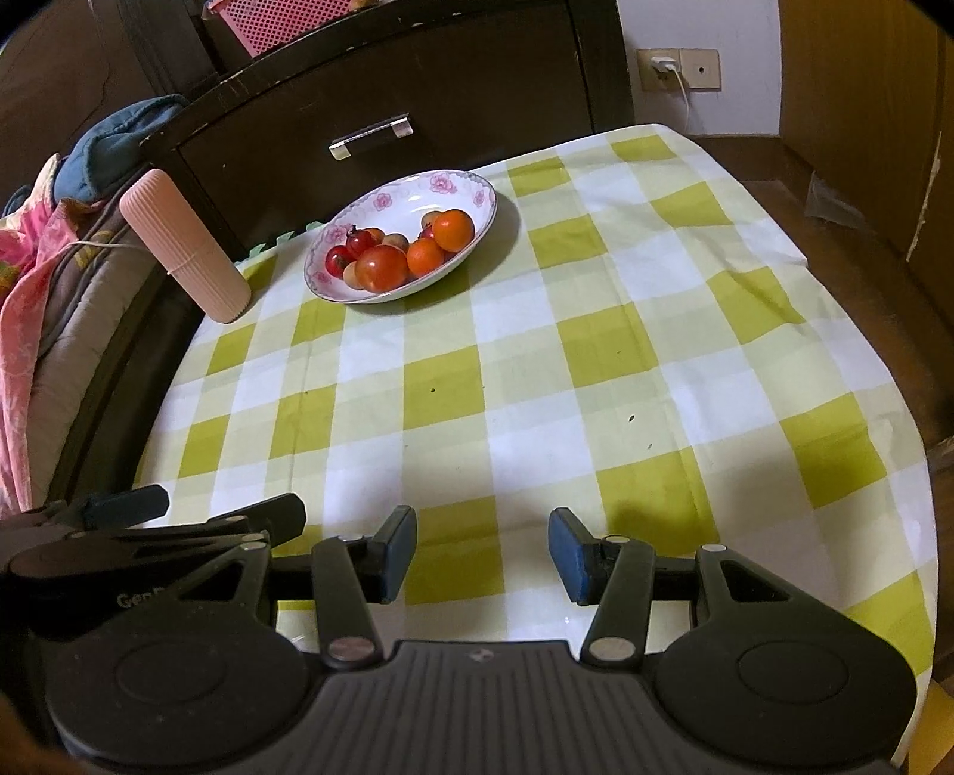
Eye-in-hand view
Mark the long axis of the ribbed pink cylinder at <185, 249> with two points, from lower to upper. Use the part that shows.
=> <239, 315> and <135, 182>
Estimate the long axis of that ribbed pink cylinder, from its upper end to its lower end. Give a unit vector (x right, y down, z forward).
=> [0.25, 0.56, 0.79]
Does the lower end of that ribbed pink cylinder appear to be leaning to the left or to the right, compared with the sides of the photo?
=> to the right
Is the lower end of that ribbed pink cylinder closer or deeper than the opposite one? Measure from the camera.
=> deeper
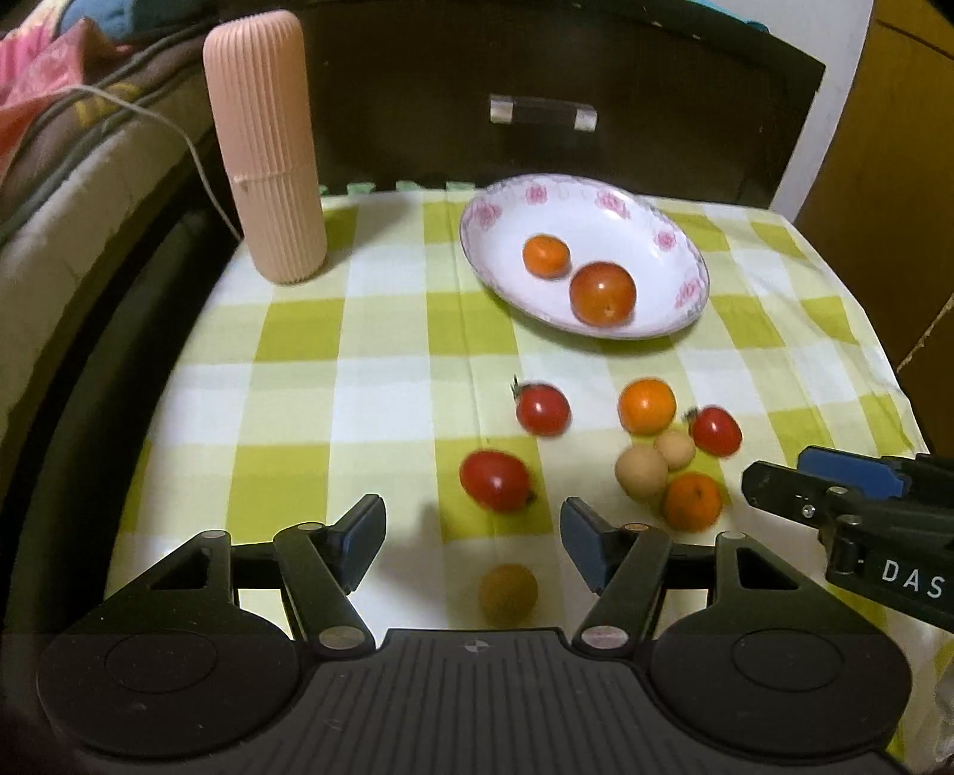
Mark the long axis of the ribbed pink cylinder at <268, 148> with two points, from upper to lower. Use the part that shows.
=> <251, 16> and <297, 283>
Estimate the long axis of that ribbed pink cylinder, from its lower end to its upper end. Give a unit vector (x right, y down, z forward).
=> [0.09, -0.59, -0.80]
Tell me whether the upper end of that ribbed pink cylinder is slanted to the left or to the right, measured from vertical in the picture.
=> to the left
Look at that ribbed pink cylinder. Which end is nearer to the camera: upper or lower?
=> the upper end
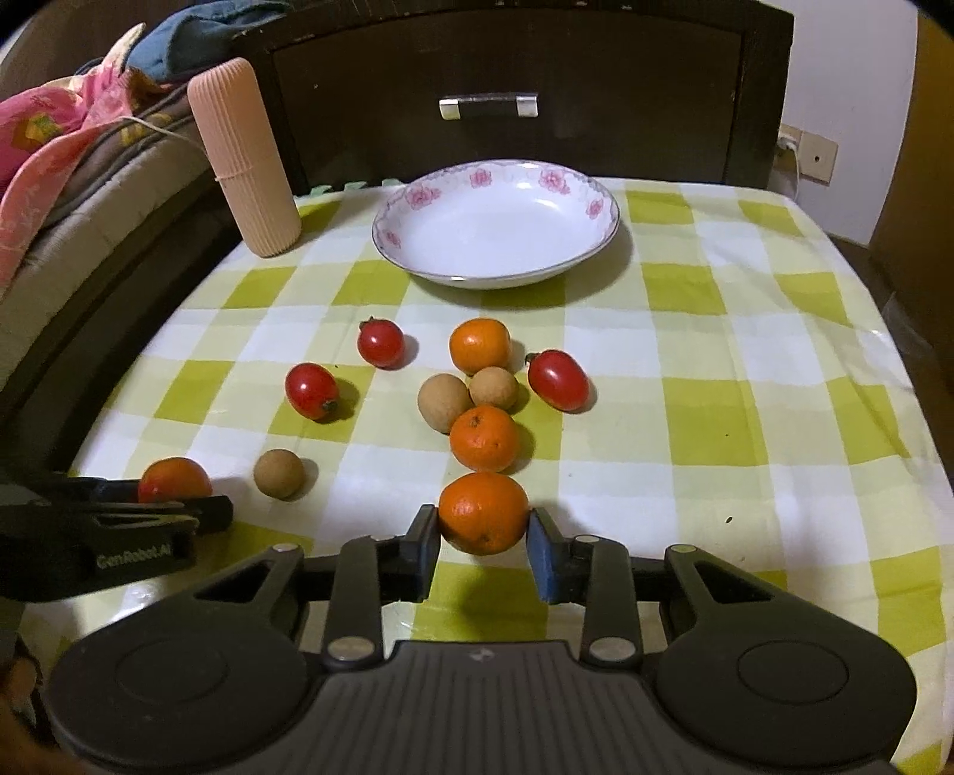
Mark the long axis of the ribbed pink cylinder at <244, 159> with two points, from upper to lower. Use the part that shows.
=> <215, 66> and <279, 253>
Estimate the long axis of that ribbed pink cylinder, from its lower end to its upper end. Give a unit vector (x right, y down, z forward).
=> [-0.07, -0.63, -0.77]
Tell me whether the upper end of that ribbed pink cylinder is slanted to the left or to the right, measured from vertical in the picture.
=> to the left
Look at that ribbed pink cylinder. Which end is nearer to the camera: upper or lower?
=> the upper end
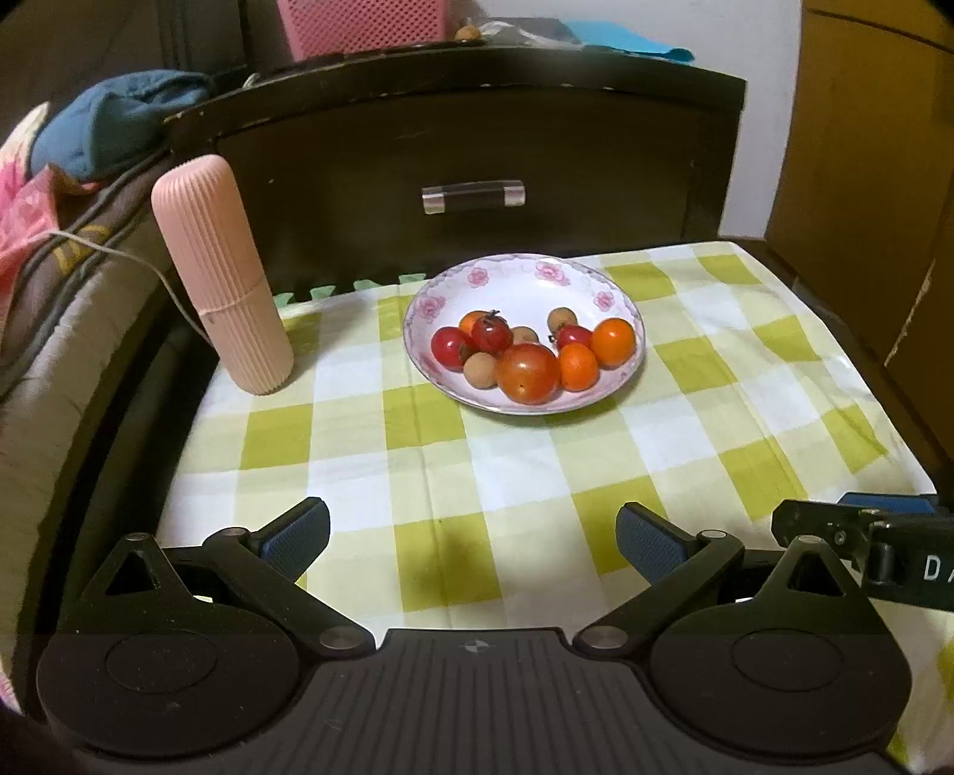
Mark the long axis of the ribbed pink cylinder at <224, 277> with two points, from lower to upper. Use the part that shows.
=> <271, 391> and <188, 161>
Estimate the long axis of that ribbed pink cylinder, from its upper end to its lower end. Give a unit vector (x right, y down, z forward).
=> [0.01, 0.70, 0.71]
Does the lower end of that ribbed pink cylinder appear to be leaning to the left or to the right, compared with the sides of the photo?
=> to the right
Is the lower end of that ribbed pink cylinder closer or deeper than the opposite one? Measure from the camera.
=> deeper
